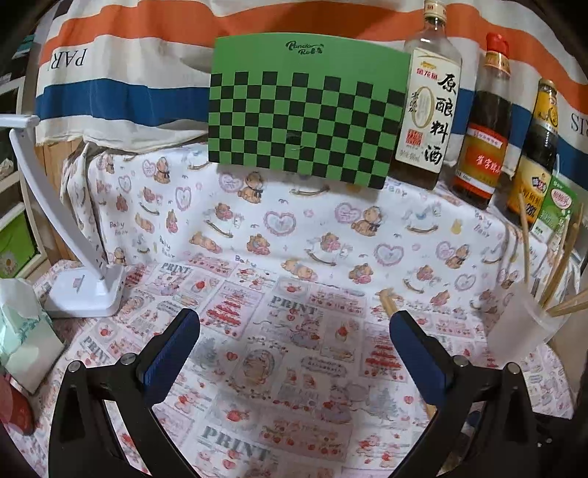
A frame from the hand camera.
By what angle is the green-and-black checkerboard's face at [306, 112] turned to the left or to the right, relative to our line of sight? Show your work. Normal (right, down, forward): (-0.20, 0.55, -0.81)
Result: 8° left
